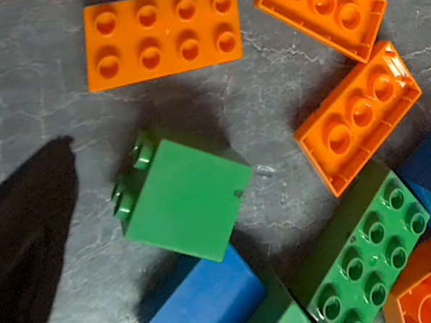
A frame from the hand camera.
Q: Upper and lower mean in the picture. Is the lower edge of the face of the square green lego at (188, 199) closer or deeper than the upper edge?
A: deeper
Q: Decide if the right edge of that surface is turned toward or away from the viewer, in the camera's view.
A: away
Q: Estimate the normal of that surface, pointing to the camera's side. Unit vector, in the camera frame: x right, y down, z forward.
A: (0.23, 0.26, -0.94)
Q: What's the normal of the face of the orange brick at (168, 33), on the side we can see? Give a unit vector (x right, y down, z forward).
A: (0.25, 0.22, -0.94)
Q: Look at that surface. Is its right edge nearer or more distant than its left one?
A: more distant
